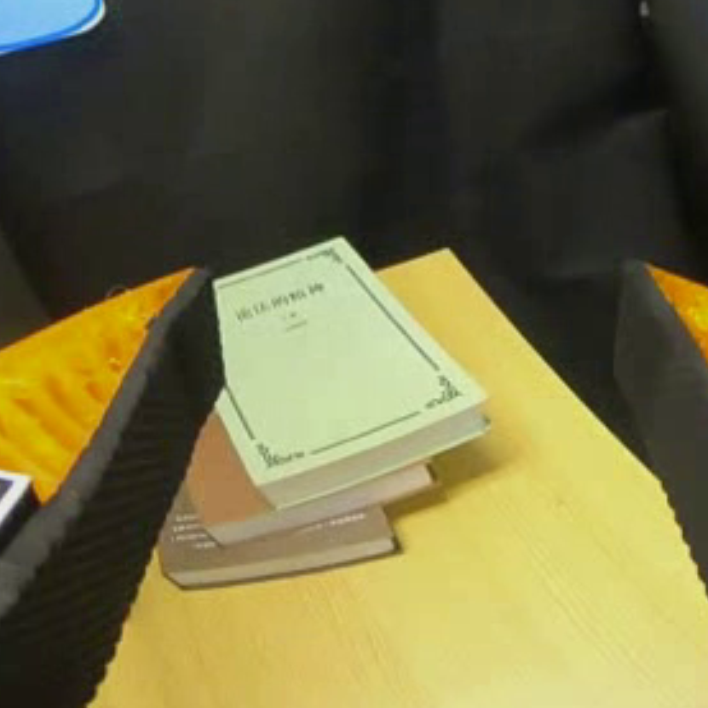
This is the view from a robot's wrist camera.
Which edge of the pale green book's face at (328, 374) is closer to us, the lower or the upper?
lower
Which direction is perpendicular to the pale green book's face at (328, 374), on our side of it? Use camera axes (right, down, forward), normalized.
x=-0.27, y=-0.63, z=-0.73
